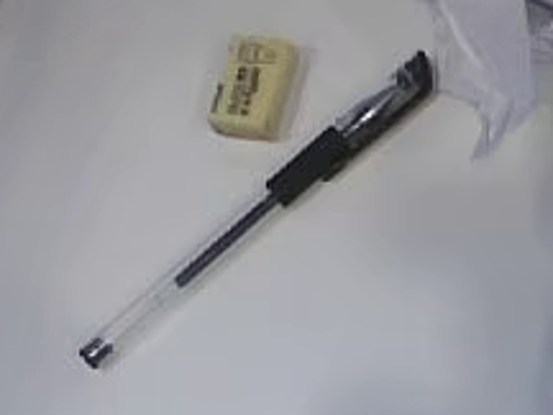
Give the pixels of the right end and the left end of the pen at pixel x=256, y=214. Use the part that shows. x=432, y=64 and x=83, y=360
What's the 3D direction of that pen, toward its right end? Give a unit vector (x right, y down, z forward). [0.77, -0.64, -0.03]
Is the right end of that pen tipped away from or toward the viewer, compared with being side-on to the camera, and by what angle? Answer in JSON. {"direction": "toward", "degrees": 3}
